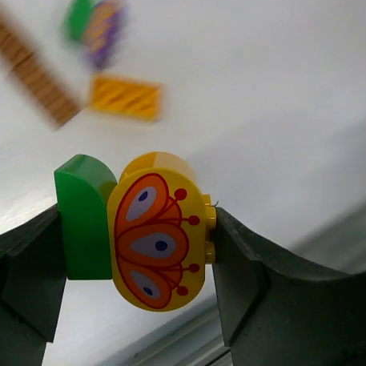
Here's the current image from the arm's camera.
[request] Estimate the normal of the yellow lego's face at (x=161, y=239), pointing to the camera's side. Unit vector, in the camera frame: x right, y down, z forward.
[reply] x=0.03, y=0.23, z=-0.97
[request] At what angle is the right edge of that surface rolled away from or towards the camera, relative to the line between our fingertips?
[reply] 3° towards
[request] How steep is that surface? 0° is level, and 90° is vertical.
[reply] 24°
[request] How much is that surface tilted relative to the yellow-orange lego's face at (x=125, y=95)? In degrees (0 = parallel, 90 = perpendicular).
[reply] 18°
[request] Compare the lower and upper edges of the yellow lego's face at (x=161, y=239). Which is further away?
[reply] lower
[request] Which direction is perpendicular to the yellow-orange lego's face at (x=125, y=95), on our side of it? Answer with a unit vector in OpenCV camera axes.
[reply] x=0.27, y=0.03, z=-0.96
